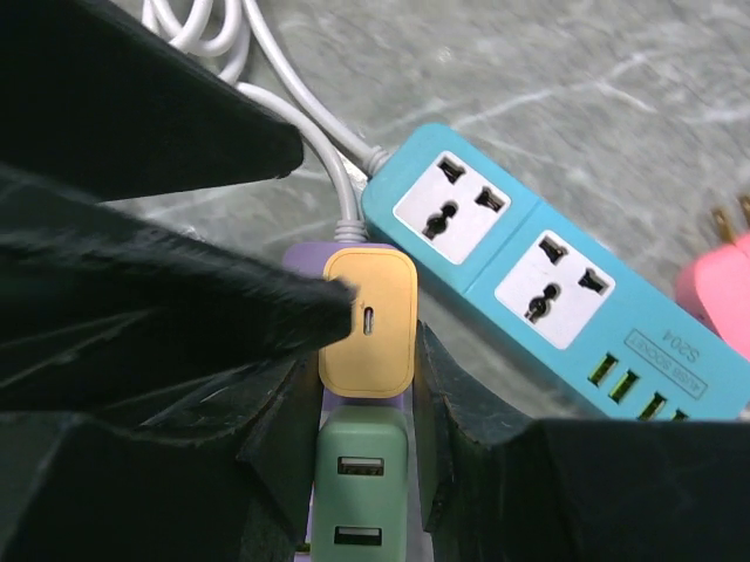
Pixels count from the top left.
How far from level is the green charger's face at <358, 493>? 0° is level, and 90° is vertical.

5 degrees

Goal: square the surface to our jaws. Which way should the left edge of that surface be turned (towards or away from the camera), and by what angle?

turn it 3 degrees away from the camera

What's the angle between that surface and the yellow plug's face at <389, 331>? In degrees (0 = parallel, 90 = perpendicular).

3 degrees

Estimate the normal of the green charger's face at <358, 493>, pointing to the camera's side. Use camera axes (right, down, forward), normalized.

(0.02, -0.08, -1.00)

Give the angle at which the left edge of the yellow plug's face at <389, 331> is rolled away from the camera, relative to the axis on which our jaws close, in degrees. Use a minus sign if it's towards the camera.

0

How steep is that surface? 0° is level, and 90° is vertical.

2 degrees

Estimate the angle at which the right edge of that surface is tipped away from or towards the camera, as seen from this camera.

0 degrees

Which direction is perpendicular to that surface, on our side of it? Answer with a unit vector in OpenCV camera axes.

(-0.03, -0.10, -0.99)

